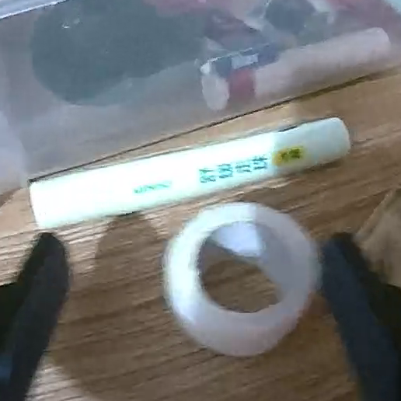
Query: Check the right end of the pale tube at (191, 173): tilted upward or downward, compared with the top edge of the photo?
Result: up
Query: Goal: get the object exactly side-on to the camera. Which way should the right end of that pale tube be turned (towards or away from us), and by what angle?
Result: turn it 12° towards us
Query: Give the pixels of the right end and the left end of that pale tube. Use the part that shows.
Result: (349, 134) and (32, 209)
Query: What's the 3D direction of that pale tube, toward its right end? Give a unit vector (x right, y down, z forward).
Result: (0.95, -0.24, 0.19)
